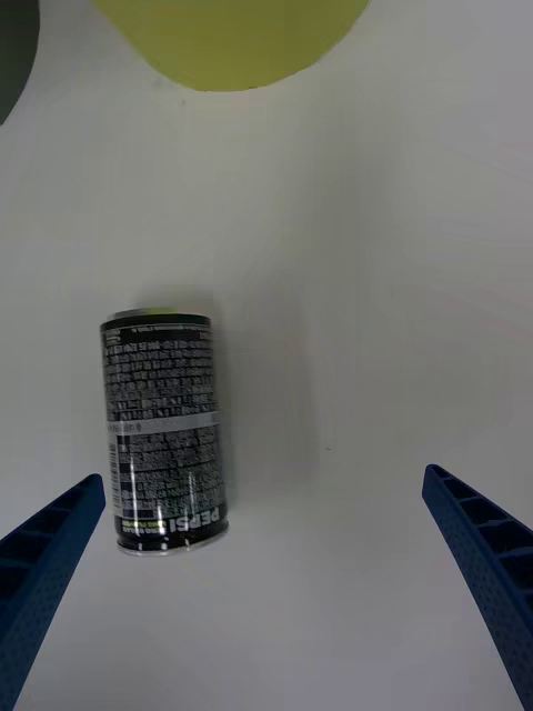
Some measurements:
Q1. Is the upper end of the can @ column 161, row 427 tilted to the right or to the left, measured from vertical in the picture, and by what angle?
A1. To the left by 6°.

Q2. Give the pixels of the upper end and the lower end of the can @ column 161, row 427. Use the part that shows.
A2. column 150, row 308 and column 174, row 552

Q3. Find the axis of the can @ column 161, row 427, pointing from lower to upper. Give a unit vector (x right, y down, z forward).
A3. x=-0.11, y=-0.99, z=0.08

